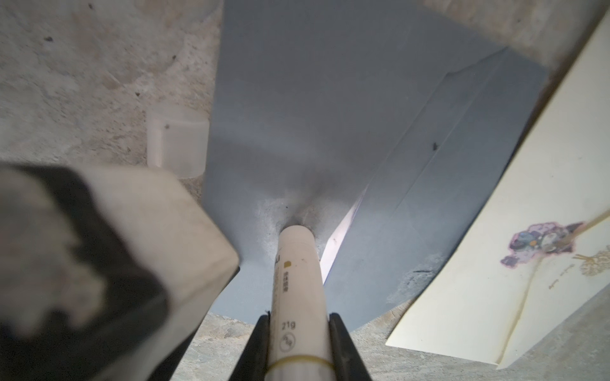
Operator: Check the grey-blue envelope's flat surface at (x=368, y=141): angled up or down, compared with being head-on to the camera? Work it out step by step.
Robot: Normal (right, down, forward): [-0.03, 0.45, -0.89]
Result: down
